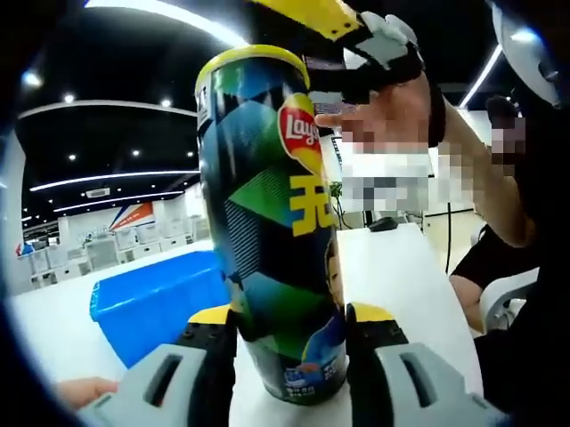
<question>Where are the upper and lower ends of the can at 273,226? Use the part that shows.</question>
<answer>245,46 and 315,403</answer>
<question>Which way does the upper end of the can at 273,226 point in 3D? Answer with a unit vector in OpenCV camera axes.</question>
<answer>x=-0.18, y=-0.98, z=-0.03</answer>
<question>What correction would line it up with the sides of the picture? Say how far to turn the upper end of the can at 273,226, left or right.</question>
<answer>Turn it right by 11 degrees</answer>
